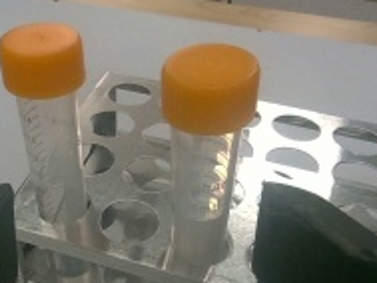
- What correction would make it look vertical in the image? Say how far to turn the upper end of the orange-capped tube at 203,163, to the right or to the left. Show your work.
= Ends: upper 205,44; lower 201,275
Result: turn it to the left by 1 degree
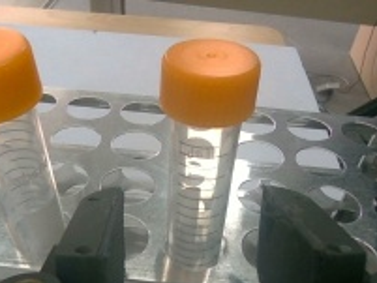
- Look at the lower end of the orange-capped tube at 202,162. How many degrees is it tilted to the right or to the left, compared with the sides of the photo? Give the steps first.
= Ends: lower 190,274; upper 215,39
Result: to the left by 6 degrees
